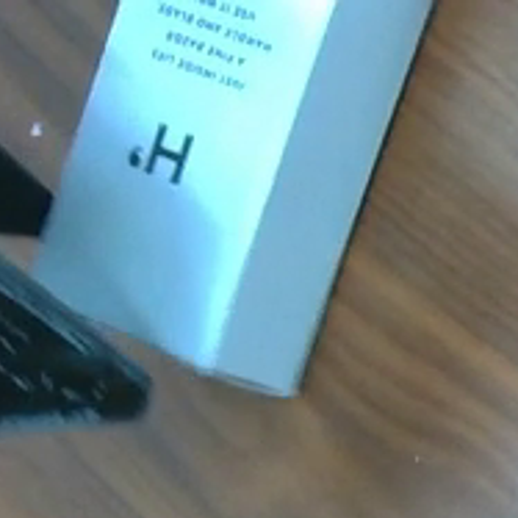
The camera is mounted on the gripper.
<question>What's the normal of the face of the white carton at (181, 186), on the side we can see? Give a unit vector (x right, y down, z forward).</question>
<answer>[-0.54, -0.28, -0.79]</answer>
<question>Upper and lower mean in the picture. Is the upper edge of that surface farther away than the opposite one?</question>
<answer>yes</answer>
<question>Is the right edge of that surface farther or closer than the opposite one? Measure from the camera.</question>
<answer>closer</answer>
